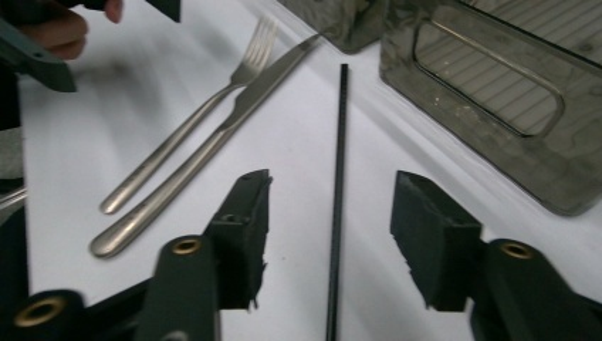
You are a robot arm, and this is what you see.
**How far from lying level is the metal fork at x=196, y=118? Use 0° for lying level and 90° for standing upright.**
0°

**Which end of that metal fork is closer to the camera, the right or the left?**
Left

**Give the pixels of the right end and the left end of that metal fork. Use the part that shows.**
x=283, y=32 and x=103, y=211

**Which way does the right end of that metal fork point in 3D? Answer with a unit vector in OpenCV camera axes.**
[0.54, -0.74, 0.40]

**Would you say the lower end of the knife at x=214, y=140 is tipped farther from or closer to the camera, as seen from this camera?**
Closer

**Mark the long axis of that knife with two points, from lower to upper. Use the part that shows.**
x=103, y=261 and x=315, y=31

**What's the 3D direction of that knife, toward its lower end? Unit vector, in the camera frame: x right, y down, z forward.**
[-0.54, 0.74, -0.39]

